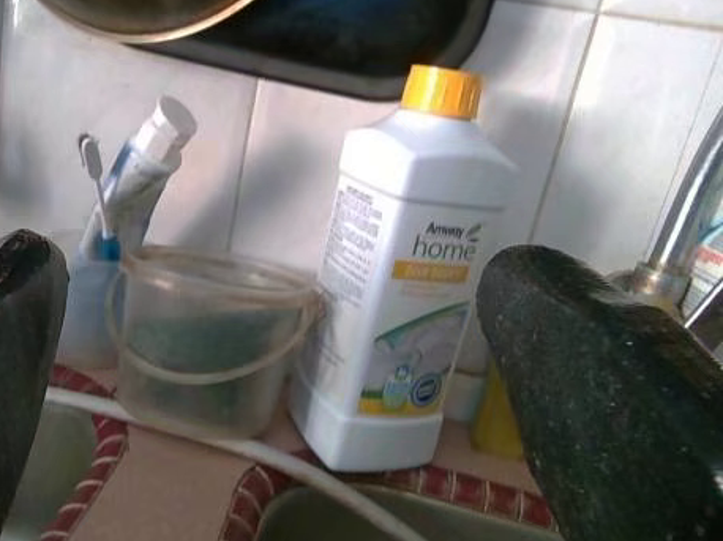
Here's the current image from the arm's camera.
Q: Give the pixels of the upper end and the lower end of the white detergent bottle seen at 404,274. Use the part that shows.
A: 449,69 and 357,477
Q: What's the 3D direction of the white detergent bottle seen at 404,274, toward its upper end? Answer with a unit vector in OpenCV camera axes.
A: x=0.20, y=-0.95, z=-0.23
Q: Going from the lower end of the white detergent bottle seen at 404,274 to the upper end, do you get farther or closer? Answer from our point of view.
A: Closer
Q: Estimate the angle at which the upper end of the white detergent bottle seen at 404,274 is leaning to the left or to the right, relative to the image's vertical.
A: To the right by 13°
